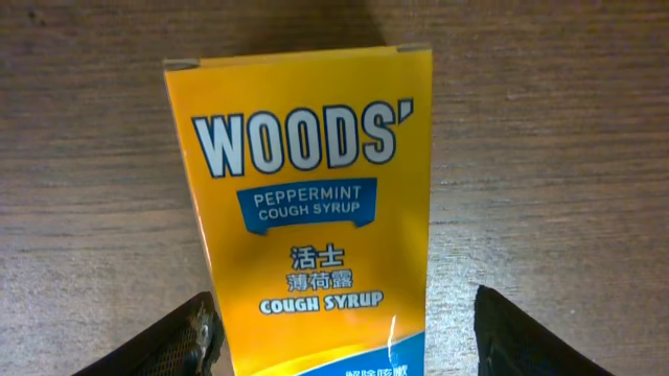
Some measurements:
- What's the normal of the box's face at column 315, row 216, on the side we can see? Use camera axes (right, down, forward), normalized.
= [0.07, 0.31, -0.95]
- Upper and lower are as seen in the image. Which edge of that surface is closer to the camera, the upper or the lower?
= the upper edge
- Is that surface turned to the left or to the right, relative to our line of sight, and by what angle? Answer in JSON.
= {"direction": "right", "degrees": 1}
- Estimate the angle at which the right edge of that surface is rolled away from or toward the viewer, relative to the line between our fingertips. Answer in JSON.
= {"direction": "away", "degrees": 4}
